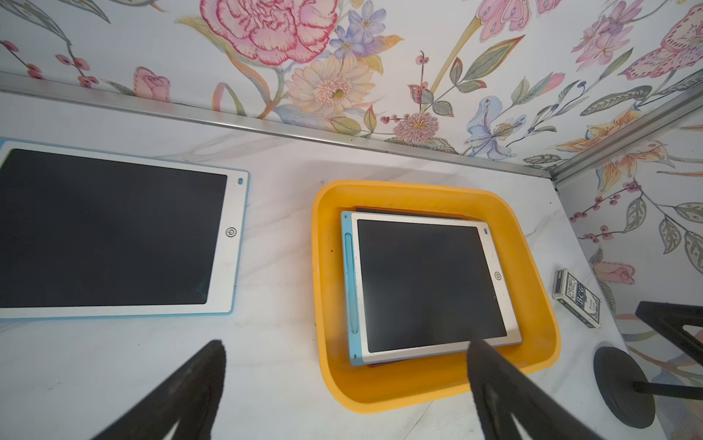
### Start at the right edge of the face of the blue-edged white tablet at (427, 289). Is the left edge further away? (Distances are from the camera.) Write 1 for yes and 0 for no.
0

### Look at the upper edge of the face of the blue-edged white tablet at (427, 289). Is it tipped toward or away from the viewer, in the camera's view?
away from the viewer

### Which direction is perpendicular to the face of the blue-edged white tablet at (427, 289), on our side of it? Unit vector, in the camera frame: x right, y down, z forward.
x=0.33, y=-0.40, z=-0.85

